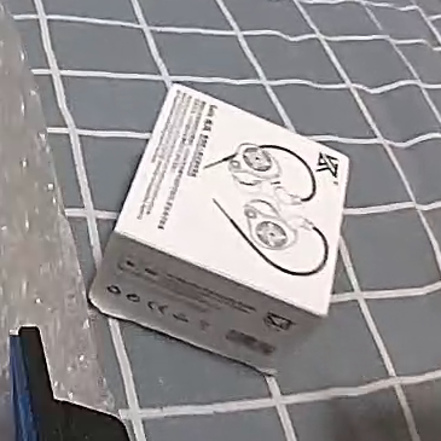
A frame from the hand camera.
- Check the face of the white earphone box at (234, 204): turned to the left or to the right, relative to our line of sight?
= Right.
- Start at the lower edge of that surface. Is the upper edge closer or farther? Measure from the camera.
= Farther.
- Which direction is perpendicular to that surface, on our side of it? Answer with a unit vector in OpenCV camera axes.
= x=0.33, y=-0.57, z=-0.75
